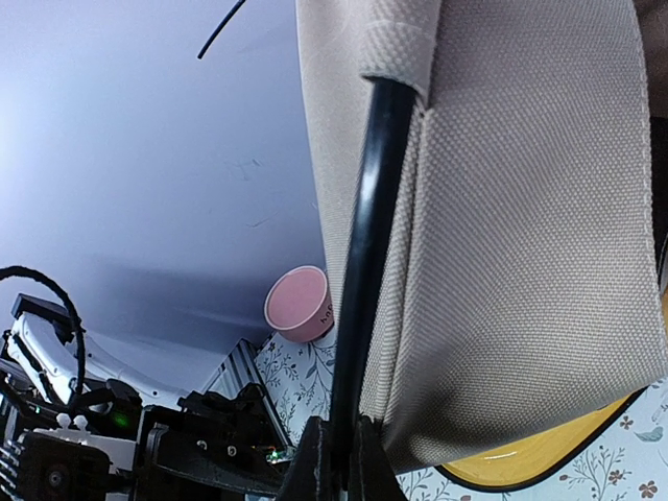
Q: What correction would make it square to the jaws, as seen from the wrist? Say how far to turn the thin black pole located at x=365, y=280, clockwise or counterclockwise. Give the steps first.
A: Ends: upper x=392, y=80; lower x=330, y=479
Axis, lower to upper (right, down, forward): x=0.11, y=-0.94, z=-0.33
Fingers: x=0.00, y=-0.43, z=0.90
Result: turn it 8 deg CCW
